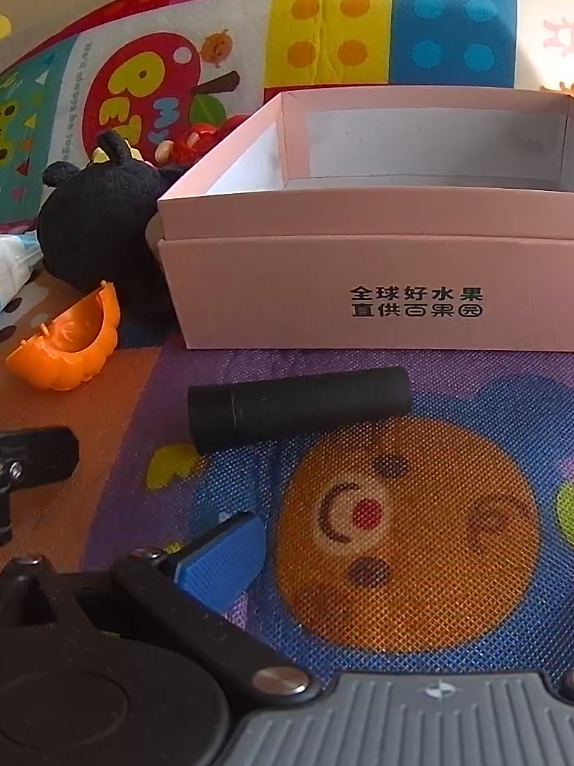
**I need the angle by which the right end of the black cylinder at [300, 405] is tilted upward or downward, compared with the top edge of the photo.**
9° up.

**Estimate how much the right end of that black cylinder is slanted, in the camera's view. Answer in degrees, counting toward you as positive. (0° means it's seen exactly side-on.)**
-6

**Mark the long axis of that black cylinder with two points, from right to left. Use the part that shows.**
[411, 388] and [189, 423]

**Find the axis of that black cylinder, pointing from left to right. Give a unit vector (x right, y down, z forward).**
x=0.99, y=-0.14, z=0.08

